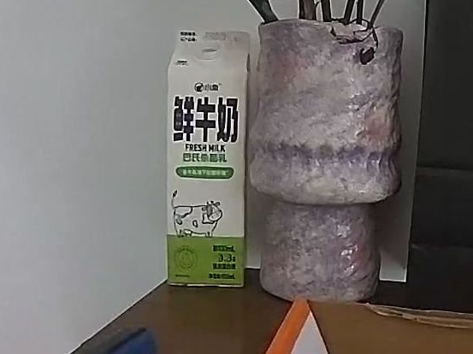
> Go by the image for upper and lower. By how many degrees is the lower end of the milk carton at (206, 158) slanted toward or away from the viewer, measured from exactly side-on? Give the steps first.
Ends: lower (207, 286); upper (209, 30)
Axis, upper to lower (right, down, forward): (-0.01, 0.99, 0.14)
Result: Away by 7 degrees
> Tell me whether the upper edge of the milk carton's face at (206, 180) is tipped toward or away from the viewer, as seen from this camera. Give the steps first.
Normal (right, down, forward): (-0.08, 0.15, -0.99)
Result: Toward
